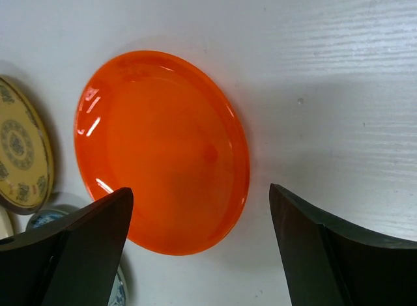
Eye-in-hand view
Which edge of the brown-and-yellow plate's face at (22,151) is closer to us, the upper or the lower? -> upper
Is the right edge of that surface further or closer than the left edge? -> closer
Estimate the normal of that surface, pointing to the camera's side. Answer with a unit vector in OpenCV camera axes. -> [-0.44, 0.24, -0.87]
